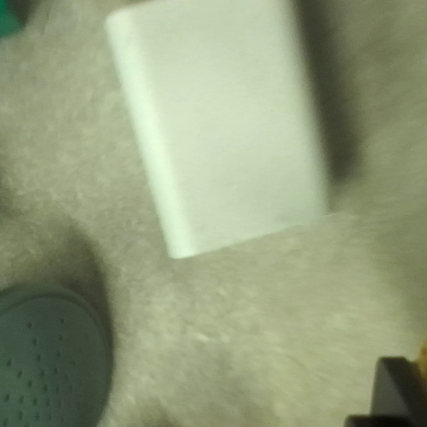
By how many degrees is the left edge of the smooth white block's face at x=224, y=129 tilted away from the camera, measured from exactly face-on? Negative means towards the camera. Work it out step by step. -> Normal (right, down, forward): (0.09, 0.12, -0.99)
Result: -6
